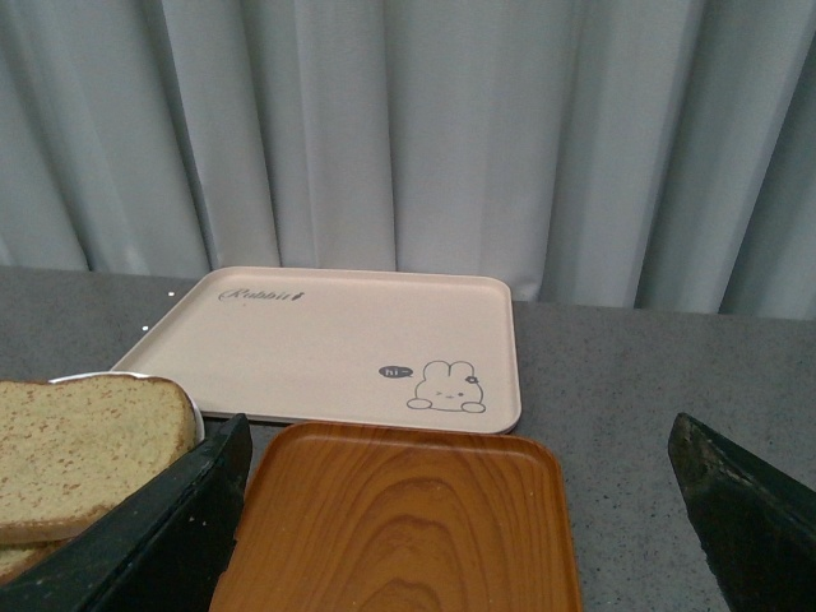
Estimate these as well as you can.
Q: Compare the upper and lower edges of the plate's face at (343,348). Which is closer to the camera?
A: lower
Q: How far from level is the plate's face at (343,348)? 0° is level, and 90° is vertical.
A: 2°
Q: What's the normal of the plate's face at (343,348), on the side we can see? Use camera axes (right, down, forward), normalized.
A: [-0.01, -0.85, -0.53]
